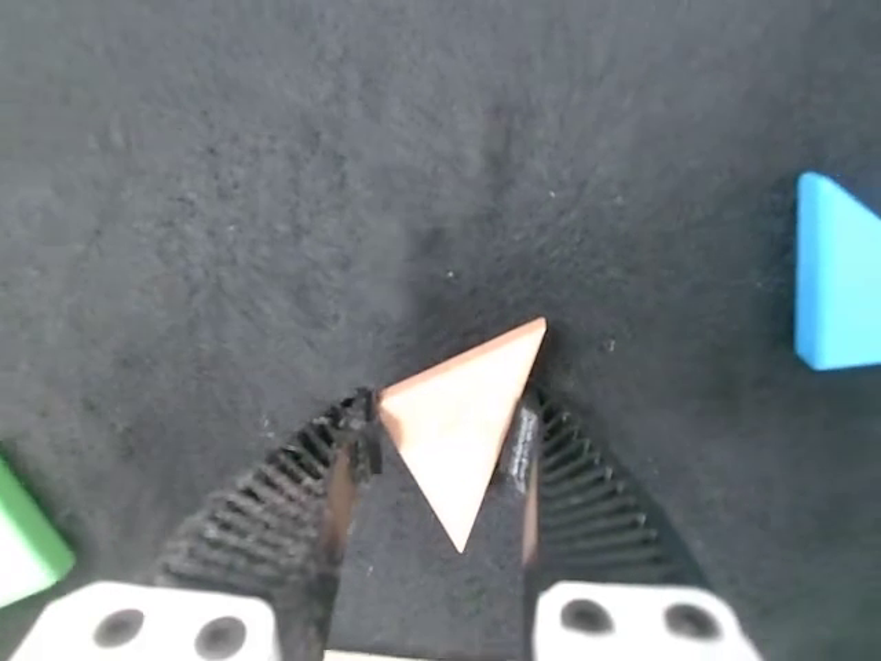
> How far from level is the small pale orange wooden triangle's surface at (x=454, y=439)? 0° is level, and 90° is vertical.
2°.
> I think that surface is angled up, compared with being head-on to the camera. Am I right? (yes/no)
No.
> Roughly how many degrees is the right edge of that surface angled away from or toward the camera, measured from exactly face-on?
Toward by 4°.
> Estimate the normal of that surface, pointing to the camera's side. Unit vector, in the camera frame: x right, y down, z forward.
(-0.09, 0.32, -0.94)
